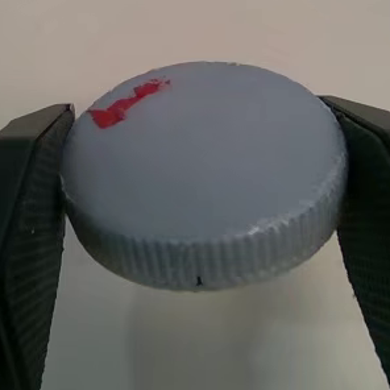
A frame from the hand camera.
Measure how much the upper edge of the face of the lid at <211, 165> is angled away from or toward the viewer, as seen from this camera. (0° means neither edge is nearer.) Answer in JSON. {"direction": "away", "degrees": 43}
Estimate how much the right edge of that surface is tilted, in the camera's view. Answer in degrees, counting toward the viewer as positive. 1
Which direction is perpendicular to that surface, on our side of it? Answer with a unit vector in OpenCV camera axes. x=-0.03, y=-0.65, z=-0.76
